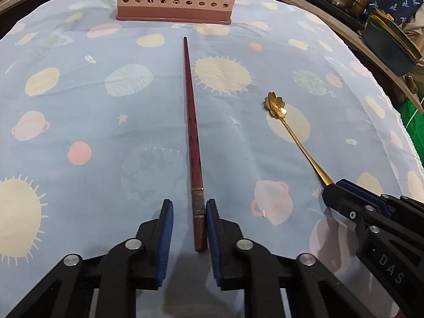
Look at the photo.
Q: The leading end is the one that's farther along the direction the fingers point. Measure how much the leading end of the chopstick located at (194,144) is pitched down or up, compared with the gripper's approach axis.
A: 43° up
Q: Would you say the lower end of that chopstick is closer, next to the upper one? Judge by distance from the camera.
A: Yep
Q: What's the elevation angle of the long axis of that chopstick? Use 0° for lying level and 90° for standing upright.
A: 0°
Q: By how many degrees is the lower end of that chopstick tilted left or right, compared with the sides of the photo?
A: 5° right
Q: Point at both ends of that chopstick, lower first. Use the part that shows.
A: (202,252) and (184,36)
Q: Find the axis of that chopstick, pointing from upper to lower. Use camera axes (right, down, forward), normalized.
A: (0.11, 0.87, -0.48)
